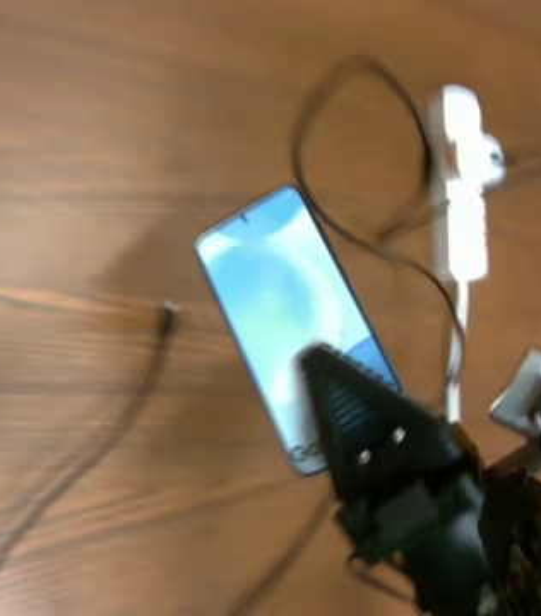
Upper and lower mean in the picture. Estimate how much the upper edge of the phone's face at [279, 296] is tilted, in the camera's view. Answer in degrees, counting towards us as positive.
-3
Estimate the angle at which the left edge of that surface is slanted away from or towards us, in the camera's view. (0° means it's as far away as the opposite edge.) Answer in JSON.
{"direction": "away", "degrees": 16}
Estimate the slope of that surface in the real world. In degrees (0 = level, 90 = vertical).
51°
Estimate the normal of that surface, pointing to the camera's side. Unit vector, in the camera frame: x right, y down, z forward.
[-0.29, -0.02, -0.96]
